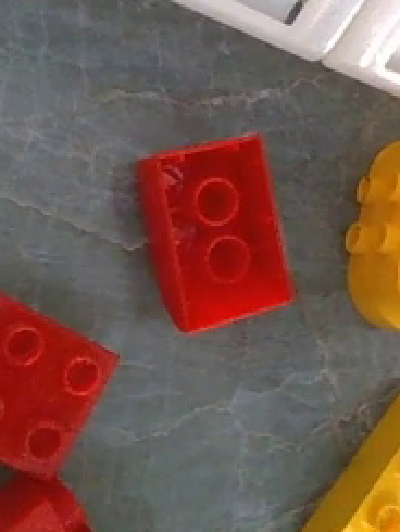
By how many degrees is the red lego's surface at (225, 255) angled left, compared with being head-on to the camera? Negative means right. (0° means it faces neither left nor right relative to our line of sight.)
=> -19
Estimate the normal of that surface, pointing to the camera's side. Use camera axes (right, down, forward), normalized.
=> x=0.29, y=-0.01, z=-0.96
